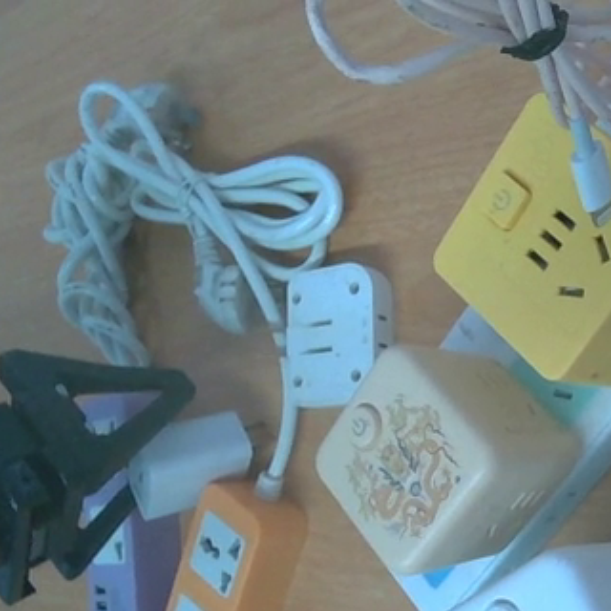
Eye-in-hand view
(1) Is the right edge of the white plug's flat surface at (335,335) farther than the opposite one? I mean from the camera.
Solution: no
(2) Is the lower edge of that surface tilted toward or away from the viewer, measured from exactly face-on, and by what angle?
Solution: 10 degrees toward
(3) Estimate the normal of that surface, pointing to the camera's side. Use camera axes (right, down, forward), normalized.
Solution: x=-0.70, y=-0.16, z=-0.70
